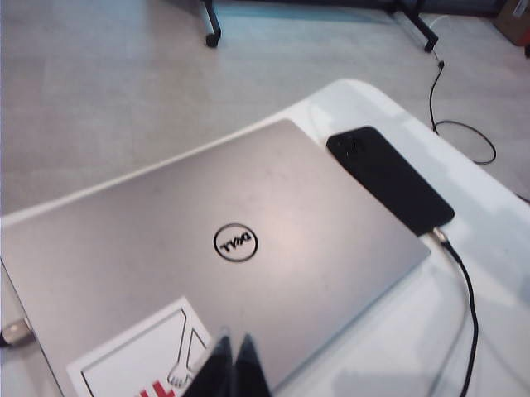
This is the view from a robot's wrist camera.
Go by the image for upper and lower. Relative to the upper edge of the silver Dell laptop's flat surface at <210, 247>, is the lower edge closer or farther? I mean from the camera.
closer
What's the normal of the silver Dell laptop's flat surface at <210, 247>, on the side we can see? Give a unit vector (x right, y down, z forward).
(0.18, -0.62, -0.77)
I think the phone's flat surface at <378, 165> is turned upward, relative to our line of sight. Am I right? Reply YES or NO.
YES
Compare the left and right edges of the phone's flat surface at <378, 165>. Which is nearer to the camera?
left
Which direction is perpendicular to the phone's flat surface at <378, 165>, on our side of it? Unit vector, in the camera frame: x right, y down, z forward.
(0.13, -0.68, -0.72)
